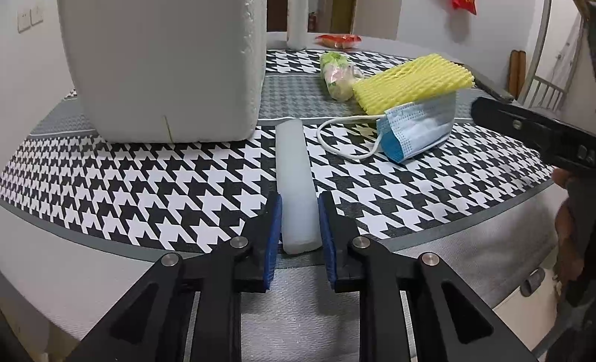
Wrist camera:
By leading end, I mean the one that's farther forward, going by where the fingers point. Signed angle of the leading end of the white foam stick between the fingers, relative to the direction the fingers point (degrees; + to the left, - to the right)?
6
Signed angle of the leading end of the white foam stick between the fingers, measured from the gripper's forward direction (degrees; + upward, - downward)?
22
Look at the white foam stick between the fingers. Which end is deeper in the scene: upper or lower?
Upper.
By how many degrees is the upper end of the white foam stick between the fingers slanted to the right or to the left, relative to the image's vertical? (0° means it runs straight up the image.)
Left by 7°.
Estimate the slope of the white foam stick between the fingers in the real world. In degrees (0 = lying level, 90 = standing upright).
0°.
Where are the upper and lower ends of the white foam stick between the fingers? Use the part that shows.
<287, 119> and <304, 252>
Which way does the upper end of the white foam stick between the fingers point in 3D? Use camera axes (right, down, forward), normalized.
x=-0.10, y=-0.74, z=0.66
